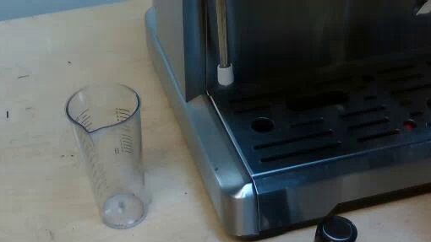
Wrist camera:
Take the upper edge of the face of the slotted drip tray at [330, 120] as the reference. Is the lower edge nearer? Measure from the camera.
yes
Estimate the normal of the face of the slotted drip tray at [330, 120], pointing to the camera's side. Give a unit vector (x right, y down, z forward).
(0.02, -0.78, -0.62)
